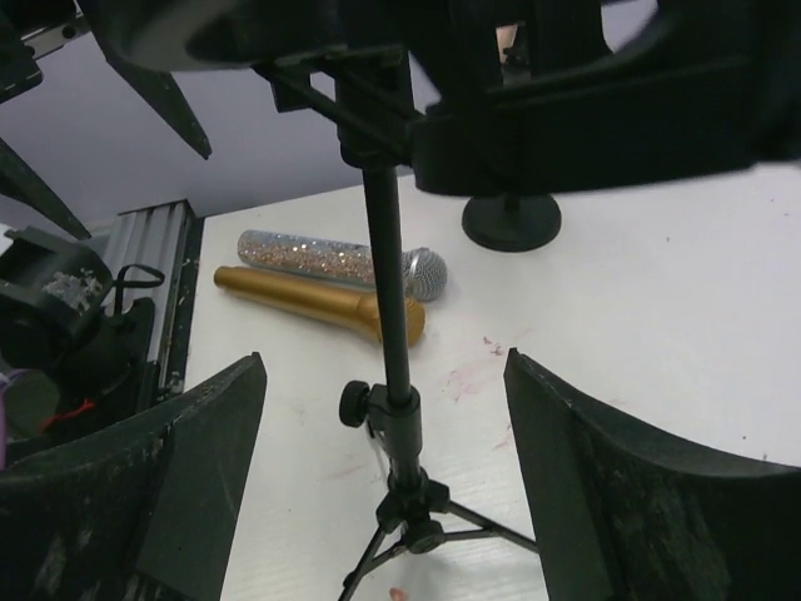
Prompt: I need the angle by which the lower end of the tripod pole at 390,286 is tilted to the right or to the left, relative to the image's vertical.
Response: 5 degrees to the right

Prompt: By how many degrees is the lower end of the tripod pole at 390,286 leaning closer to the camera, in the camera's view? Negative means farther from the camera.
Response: -42

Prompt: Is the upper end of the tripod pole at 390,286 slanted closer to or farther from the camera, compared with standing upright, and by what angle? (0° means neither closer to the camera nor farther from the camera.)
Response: 4 degrees farther from the camera

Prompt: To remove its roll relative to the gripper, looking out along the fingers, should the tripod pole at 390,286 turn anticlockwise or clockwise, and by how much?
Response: Turn it 2 degrees clockwise

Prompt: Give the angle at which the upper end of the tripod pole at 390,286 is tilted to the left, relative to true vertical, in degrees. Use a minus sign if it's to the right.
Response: -4

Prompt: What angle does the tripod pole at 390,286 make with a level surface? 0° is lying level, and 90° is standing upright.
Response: 85 degrees

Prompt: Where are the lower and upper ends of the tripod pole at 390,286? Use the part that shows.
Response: 401,403 and 380,167

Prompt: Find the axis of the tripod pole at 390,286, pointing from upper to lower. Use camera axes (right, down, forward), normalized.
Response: x=0.06, y=0.75, z=0.66

